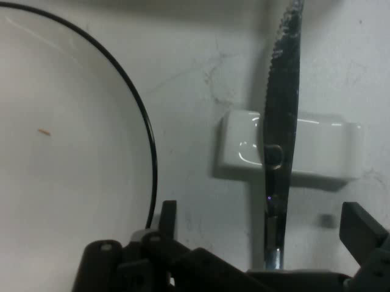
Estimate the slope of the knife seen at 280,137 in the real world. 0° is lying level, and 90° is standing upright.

13°.

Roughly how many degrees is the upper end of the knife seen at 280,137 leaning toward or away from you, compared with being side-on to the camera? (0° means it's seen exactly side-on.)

5° toward.

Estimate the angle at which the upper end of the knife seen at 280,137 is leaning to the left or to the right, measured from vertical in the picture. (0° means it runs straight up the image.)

3° right.

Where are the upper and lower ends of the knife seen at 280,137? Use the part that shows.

288,0 and 273,270

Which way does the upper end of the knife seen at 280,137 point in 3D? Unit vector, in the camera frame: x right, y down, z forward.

x=0.03, y=-0.99, z=-0.10

